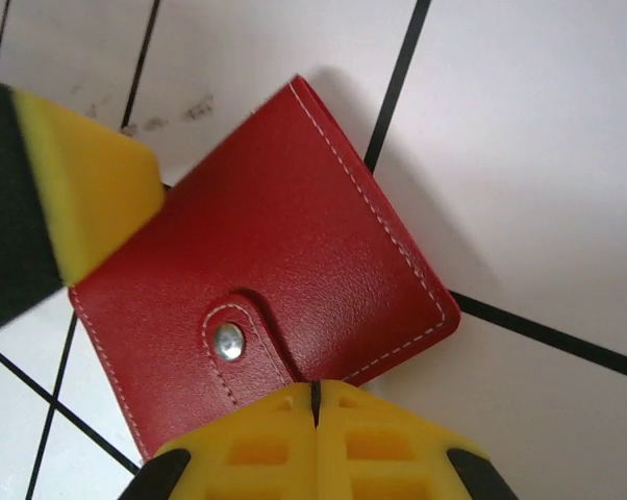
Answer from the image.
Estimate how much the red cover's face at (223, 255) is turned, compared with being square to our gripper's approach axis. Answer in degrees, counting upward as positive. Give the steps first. Normal (right, down, forward): x=-0.42, y=-0.02, z=-0.91
Fingers: x=-0.01, y=-0.44, z=0.90
Result: 28
